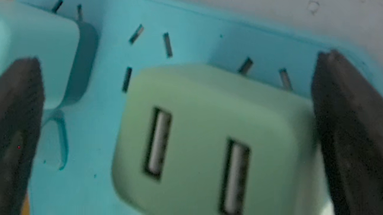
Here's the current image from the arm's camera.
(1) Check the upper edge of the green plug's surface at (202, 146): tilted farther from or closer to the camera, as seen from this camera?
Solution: Closer
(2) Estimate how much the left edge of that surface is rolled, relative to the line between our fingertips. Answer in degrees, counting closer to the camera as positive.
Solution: -27
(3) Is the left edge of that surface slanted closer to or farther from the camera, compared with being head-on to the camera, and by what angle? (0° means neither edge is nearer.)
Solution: 24° farther
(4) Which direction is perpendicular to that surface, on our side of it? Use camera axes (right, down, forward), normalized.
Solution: (-0.41, 0.12, -0.90)
